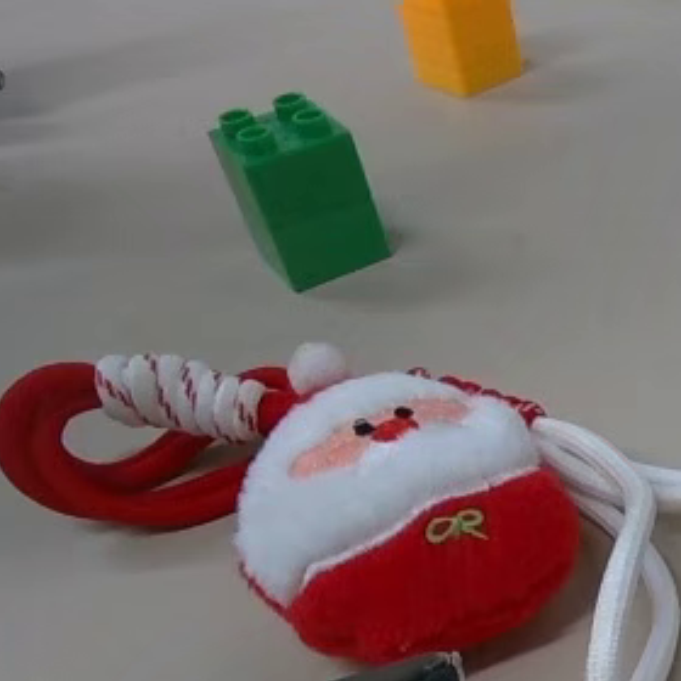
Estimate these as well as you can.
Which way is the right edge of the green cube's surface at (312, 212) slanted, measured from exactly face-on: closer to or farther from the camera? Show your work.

Normal (right, down, forward): [0.28, 0.36, -0.89]
Result: Farther from the camera

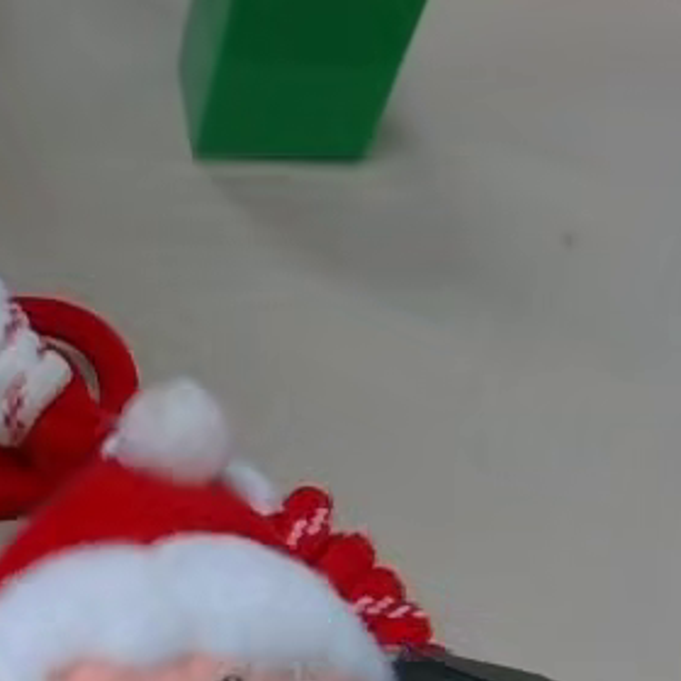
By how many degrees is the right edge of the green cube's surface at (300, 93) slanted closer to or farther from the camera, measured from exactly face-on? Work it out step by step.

Normal (right, down, forward): [0.15, 0.71, -0.69]
Result: Farther from the camera by 10°

